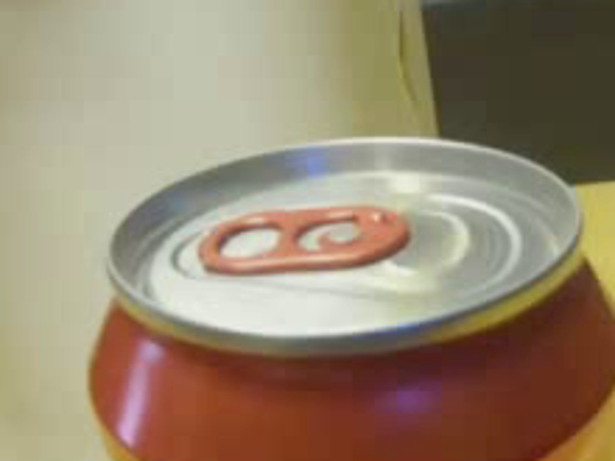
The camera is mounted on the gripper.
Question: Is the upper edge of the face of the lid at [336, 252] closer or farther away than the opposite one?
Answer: Farther away

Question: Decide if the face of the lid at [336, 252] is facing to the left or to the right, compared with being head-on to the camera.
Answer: Left

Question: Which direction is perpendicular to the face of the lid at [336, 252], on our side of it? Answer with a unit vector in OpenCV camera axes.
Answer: [-0.11, -0.88, -0.46]

